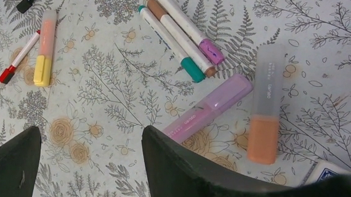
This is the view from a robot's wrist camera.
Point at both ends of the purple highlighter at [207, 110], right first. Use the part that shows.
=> [247, 78] and [169, 140]
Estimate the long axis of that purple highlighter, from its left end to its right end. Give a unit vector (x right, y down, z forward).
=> x=0.75, y=-0.66, z=-0.09
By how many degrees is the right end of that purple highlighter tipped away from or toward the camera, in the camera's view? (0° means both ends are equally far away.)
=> 2 deg toward the camera.
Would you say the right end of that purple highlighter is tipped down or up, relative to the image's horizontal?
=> Up.
